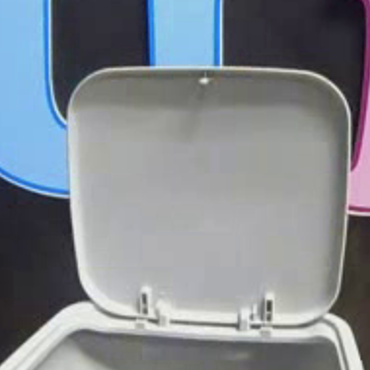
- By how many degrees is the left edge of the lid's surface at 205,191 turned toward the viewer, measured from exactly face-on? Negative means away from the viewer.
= -6
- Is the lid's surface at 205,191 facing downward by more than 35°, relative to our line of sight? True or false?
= False
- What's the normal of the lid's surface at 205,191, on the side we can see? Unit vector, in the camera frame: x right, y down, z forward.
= [-0.13, 0.26, -0.96]
